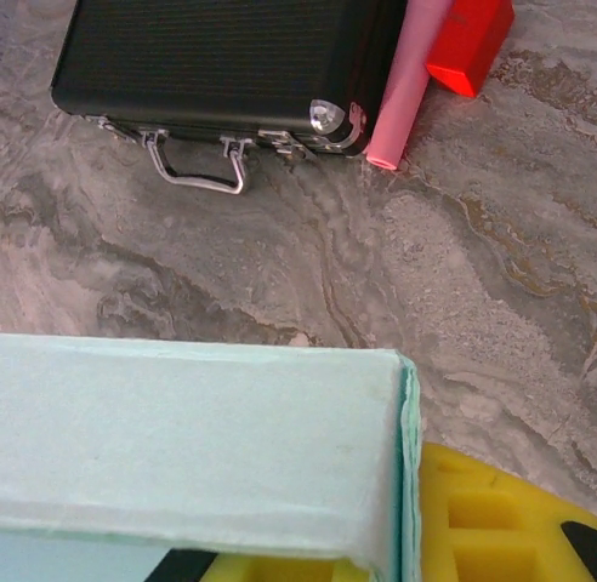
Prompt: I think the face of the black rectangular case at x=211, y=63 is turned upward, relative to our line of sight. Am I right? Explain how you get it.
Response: Normal (right, down, forward): (-0.56, -0.14, -0.81)
Result: Yes.

